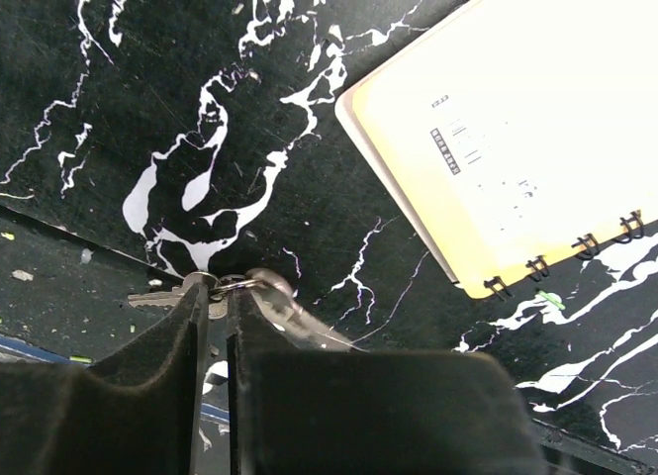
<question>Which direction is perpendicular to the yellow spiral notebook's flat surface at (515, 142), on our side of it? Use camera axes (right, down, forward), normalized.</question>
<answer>(0.09, 0.50, -0.86)</answer>
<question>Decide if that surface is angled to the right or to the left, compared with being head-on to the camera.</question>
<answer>Right.</answer>
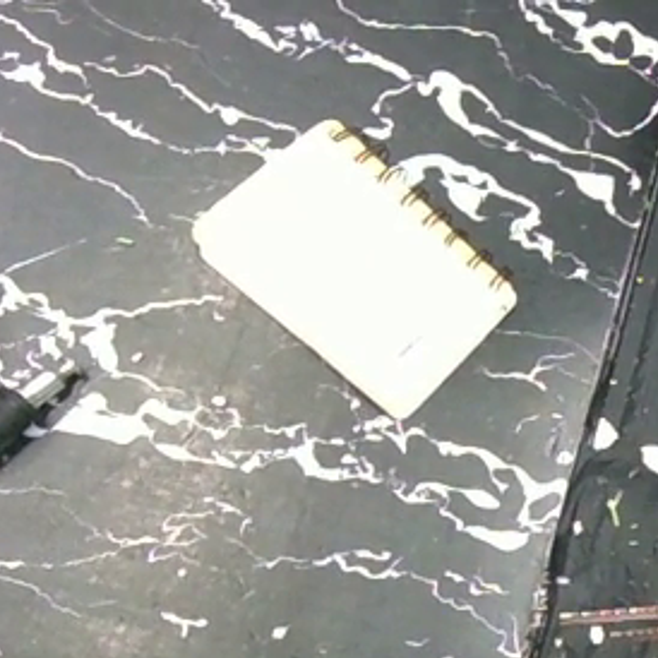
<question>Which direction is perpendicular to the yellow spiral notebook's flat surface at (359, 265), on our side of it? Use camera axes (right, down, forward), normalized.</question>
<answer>(-0.04, -0.24, -0.97)</answer>
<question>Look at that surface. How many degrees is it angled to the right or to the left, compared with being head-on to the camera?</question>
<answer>1° left.</answer>
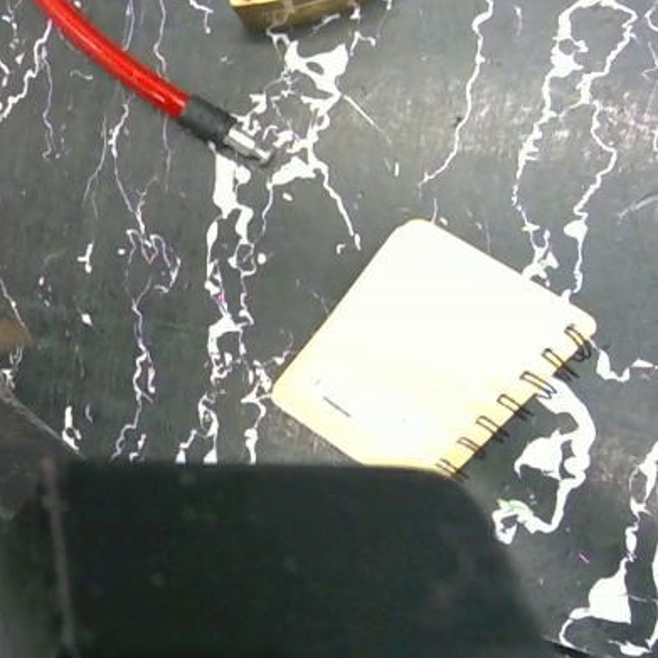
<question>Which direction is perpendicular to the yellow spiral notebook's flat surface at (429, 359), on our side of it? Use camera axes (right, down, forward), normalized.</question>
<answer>(-0.10, 0.06, -0.99)</answer>
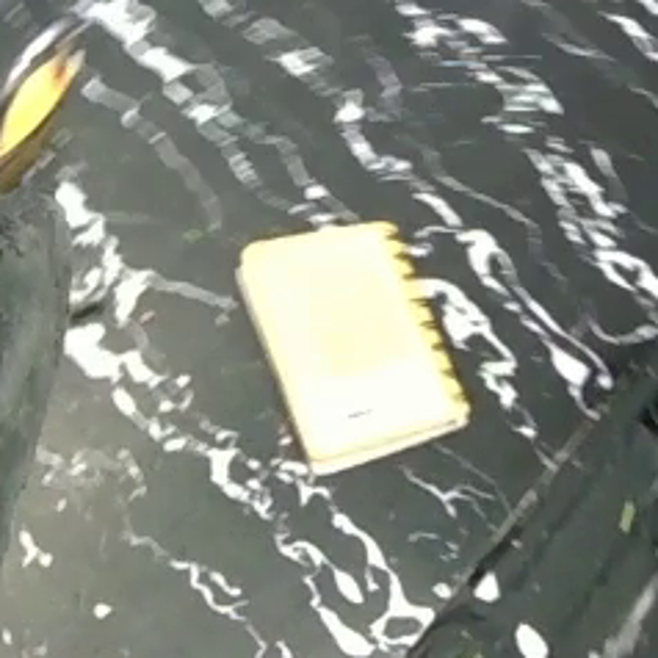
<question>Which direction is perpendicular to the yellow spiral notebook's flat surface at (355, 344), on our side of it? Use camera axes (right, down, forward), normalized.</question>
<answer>(0.25, -0.39, -0.88)</answer>
